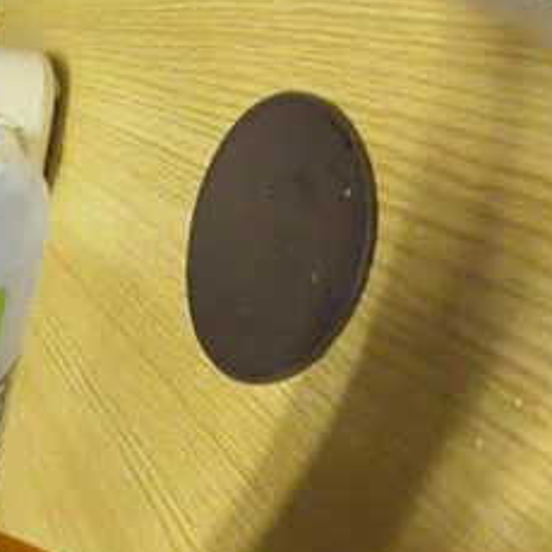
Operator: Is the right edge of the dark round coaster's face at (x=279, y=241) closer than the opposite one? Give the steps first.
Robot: Normal (right, down, forward): x=-0.77, y=-0.07, z=-0.64
Result: Yes
